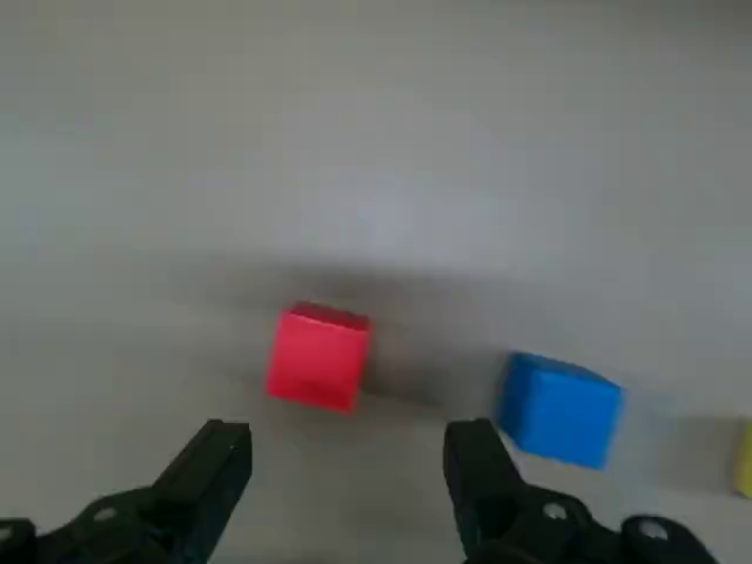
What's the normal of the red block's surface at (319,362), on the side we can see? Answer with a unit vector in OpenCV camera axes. x=-0.05, y=0.07, z=-1.00
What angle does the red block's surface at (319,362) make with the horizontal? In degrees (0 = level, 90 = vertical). 2°
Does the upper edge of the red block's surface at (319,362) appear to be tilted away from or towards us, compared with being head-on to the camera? towards
